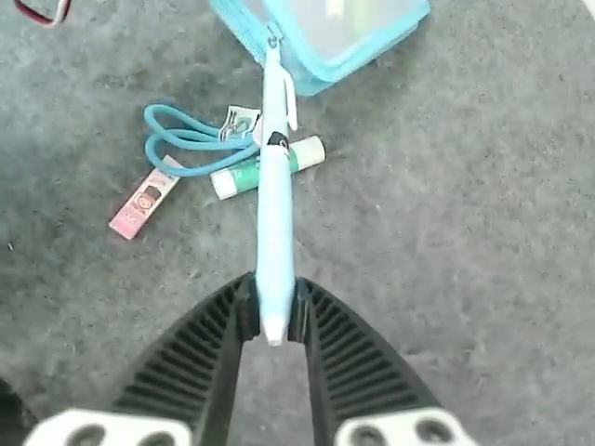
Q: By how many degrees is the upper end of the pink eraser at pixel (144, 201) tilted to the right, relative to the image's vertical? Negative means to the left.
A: 38
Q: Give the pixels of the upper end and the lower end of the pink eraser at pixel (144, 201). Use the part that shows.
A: (168, 170) and (119, 233)
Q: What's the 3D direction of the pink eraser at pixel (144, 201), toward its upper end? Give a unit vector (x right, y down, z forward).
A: (0.53, -0.81, 0.24)
